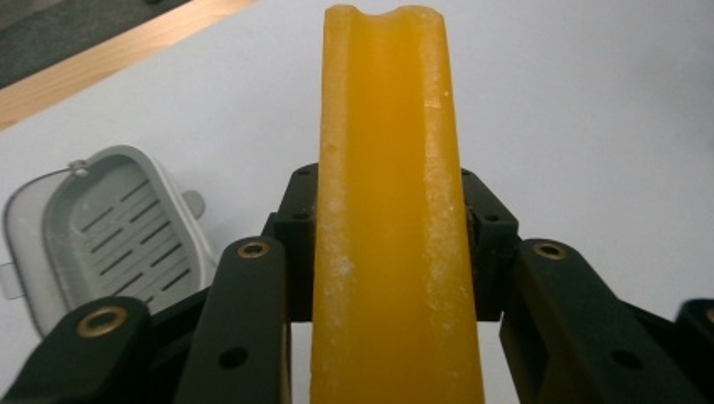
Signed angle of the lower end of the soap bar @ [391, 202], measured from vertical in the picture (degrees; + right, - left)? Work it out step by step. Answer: Ends: lower [407, 403]; upper [374, 2]
Result: 5
